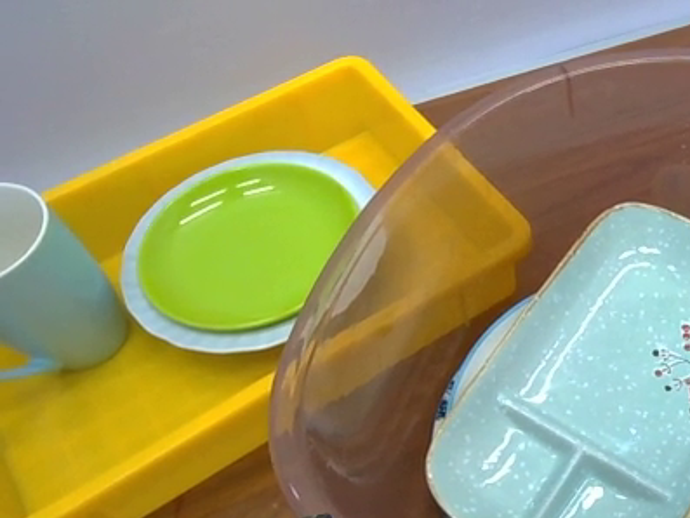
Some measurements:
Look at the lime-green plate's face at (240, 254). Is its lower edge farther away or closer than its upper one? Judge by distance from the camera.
Closer

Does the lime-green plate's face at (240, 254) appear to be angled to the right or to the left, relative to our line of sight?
Left

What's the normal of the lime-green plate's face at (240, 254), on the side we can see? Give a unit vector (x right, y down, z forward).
[-0.23, -0.62, -0.75]

